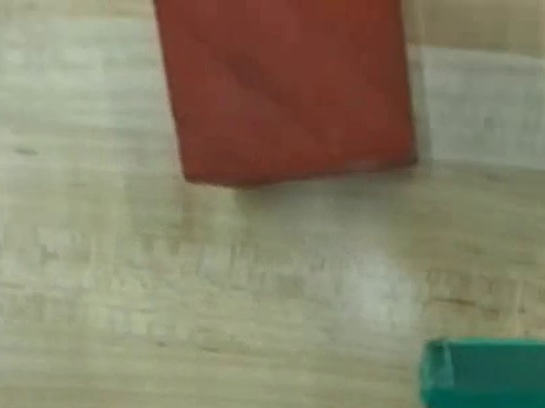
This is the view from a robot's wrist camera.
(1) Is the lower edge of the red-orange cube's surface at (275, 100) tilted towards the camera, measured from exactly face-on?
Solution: no
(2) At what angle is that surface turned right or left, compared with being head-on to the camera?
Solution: 10° left
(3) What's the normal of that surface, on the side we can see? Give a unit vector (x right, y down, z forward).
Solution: [-0.17, 0.27, -0.95]
